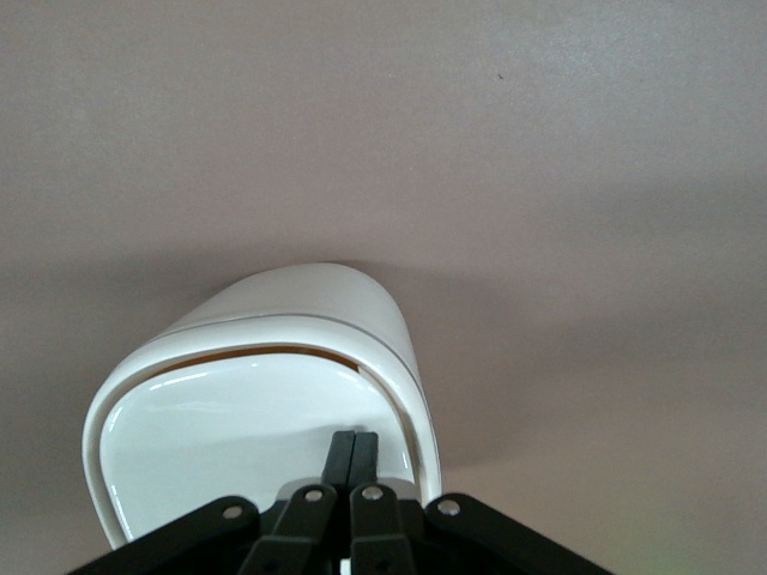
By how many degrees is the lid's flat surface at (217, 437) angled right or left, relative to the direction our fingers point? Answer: 0 deg
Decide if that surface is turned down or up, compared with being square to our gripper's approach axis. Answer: Down
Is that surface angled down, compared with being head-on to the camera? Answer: Yes
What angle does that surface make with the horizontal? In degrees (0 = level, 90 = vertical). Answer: 2 deg
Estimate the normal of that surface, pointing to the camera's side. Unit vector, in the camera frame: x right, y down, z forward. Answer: (-0.02, 0.30, -0.96)
